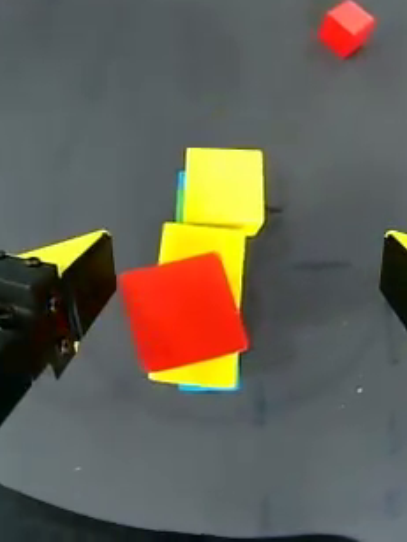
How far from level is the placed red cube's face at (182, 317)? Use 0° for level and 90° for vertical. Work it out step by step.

Normal (right, down, forward): (0.02, -0.13, -0.99)
Up: (-0.03, -0.08, -1.00)
Result: 4 degrees

